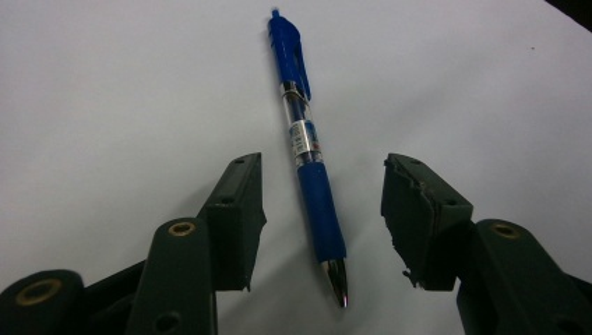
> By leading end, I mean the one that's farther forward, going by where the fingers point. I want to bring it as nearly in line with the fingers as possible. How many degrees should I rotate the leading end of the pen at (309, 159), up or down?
Turn it 48° down
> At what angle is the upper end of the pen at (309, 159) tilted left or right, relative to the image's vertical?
13° left
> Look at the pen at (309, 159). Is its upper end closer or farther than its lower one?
Farther
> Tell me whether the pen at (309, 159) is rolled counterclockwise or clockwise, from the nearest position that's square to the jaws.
Counterclockwise
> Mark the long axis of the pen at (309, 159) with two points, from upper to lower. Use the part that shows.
(275, 9) and (342, 308)
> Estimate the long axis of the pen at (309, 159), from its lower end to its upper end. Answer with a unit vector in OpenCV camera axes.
[-0.18, -0.89, 0.41]
